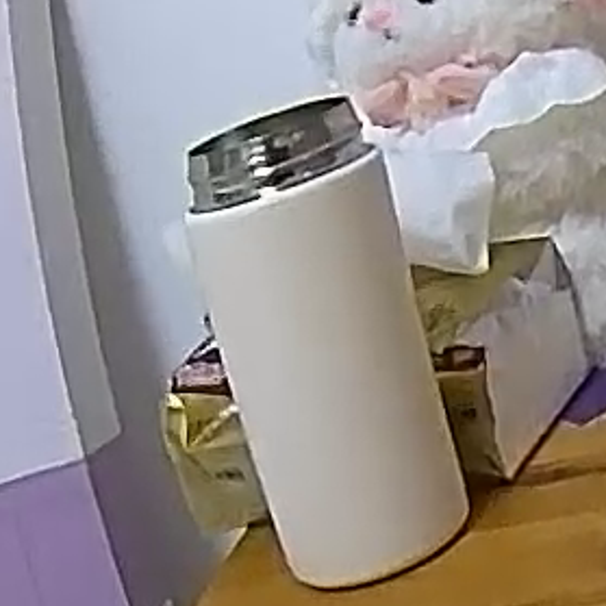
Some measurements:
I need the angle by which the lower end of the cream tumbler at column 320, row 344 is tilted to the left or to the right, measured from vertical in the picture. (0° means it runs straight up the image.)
13° right
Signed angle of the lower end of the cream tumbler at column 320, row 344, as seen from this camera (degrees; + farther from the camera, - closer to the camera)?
16
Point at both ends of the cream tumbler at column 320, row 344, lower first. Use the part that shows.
column 380, row 576 and column 270, row 113
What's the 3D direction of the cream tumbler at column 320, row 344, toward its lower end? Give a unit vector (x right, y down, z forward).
(0.27, 0.93, 0.25)
